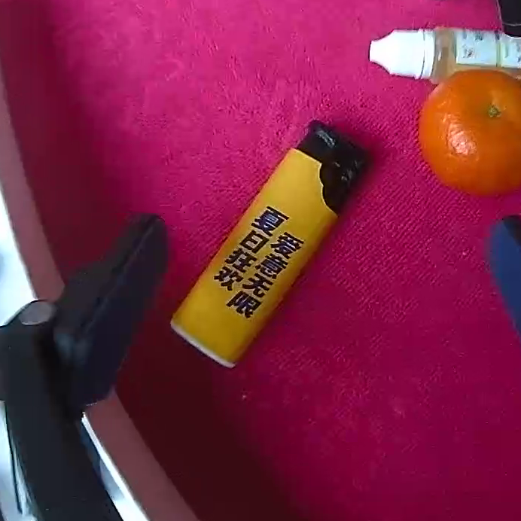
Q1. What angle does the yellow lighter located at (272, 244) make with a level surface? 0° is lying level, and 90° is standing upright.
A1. 1°

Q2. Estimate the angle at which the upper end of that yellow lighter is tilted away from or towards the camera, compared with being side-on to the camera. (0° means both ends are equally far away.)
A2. Away from the camera by 4°

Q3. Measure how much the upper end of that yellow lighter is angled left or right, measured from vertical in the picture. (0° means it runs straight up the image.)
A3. Right by 32°

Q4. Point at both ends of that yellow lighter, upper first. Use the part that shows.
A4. (341, 132) and (202, 353)

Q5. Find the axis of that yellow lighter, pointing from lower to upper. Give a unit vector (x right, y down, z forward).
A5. x=0.53, y=-0.85, z=0.03

